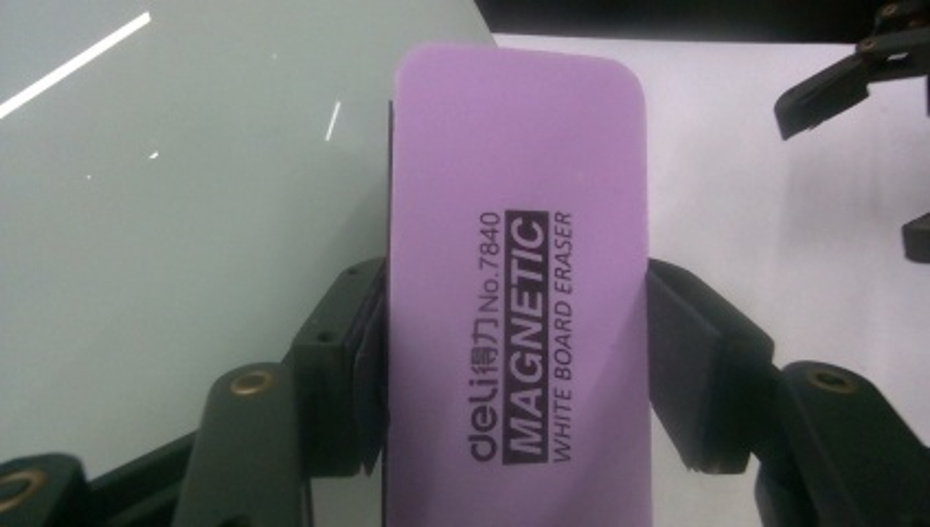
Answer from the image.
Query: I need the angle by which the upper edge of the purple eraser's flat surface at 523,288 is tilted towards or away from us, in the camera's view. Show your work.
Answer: Normal (right, down, forward): x=0.11, y=-0.12, z=-0.99
Result: 4 degrees away
